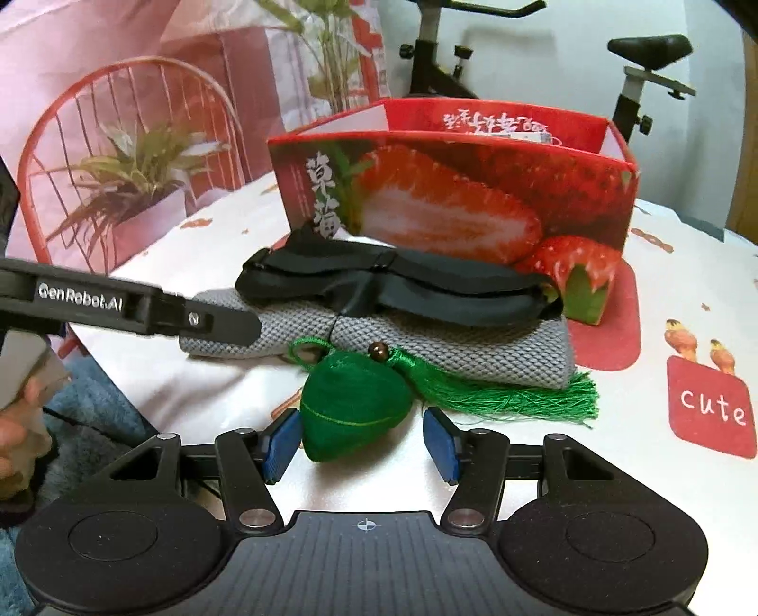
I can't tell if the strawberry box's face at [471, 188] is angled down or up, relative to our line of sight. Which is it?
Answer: down
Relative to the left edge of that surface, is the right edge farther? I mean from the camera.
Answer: no
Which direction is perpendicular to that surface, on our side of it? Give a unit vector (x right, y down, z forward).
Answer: [-0.50, 0.59, -0.63]
